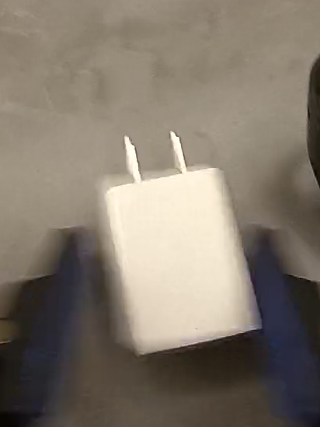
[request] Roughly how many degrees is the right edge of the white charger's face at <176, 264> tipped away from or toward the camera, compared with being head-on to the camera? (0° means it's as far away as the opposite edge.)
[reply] 2 degrees toward
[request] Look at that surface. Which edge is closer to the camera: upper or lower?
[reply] lower
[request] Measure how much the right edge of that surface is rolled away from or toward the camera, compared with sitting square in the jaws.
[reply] 4 degrees toward
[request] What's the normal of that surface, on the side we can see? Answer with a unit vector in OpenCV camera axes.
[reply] (-0.06, -0.30, -0.95)
